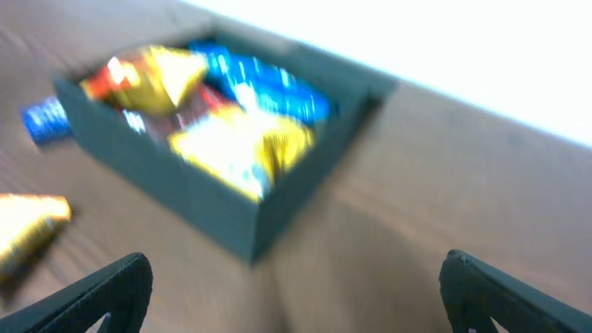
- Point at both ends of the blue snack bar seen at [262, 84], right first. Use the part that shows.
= [329, 116] and [187, 49]
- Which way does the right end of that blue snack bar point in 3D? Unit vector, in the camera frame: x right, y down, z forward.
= [0.88, 0.45, -0.13]
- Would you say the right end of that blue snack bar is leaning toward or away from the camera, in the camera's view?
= toward
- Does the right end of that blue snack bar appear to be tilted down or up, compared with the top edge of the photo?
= down
